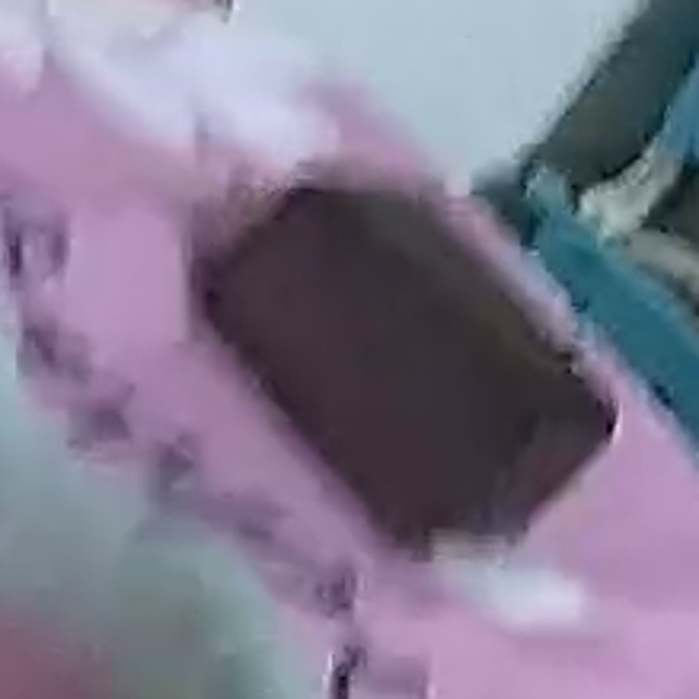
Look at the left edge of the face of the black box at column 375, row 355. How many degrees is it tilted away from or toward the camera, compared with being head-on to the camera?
21° away.
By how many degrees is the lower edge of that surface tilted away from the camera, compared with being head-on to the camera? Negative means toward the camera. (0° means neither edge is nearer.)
-4
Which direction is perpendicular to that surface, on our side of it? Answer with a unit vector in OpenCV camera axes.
[-0.37, -0.07, -0.93]
